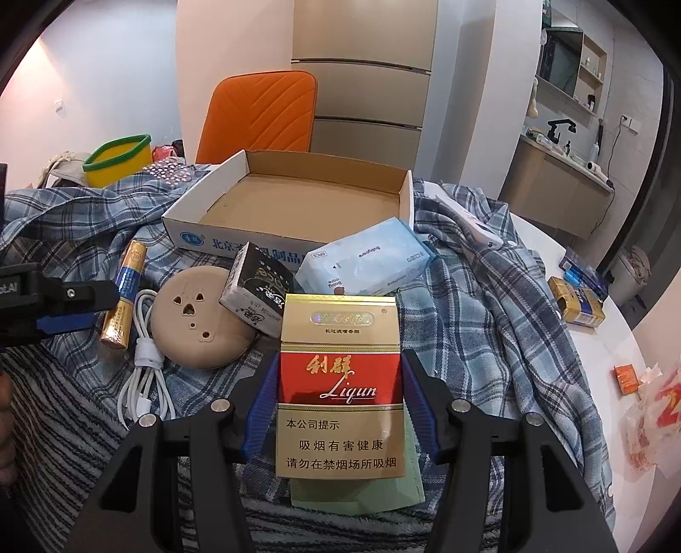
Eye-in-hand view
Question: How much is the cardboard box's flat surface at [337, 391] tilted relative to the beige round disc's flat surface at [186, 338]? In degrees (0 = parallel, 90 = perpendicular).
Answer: 16°.

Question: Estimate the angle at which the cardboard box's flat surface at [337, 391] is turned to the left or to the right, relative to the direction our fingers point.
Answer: Right by 3°.

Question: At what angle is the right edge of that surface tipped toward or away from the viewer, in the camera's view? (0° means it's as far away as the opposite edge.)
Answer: Away by 2°.

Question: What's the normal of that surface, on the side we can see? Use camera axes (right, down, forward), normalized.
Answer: (0.04, -0.50, -0.86)

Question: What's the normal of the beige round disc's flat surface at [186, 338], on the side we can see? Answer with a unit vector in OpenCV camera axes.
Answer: (0.28, -0.59, -0.76)

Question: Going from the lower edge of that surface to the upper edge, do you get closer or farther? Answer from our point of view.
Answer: Farther.

